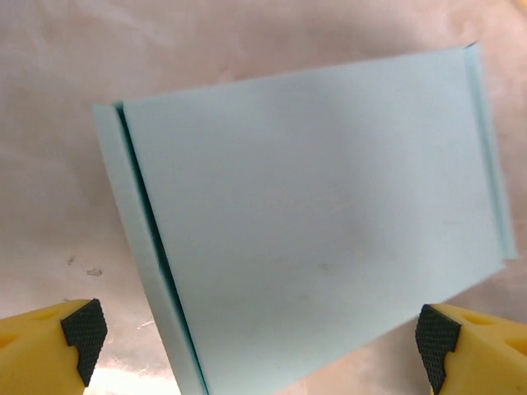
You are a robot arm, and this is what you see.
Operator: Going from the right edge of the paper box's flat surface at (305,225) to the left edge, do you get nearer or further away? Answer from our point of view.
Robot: Nearer
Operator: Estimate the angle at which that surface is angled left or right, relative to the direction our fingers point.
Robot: 24 degrees right
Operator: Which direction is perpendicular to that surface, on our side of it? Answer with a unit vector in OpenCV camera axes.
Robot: x=0.39, y=0.01, z=-0.92
